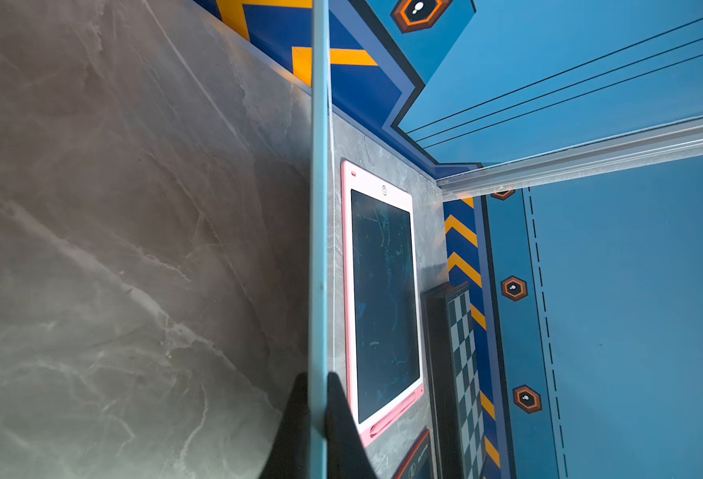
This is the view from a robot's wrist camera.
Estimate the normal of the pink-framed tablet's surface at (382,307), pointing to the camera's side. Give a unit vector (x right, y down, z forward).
x=0.82, y=-0.10, z=-0.56

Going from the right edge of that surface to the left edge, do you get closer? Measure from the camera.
yep

